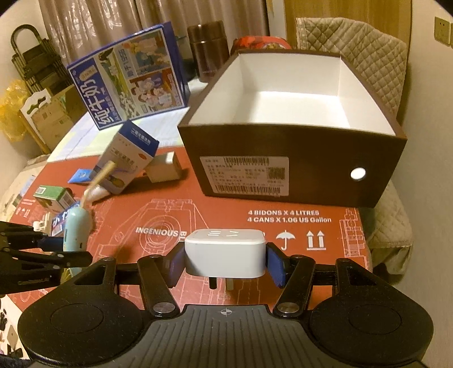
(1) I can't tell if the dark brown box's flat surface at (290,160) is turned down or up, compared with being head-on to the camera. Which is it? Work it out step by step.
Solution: Normal (right, down, forward): [-0.23, 0.74, -0.64]
Result: down
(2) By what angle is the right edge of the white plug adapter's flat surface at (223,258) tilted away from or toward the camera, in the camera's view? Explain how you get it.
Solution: Normal (right, down, forward): [-0.14, 0.06, -0.99]
Result: toward by 9°
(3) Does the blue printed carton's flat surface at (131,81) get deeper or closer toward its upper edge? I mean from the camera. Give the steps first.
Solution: Normal (right, down, forward): [0.03, 0.75, -0.66]
Result: closer
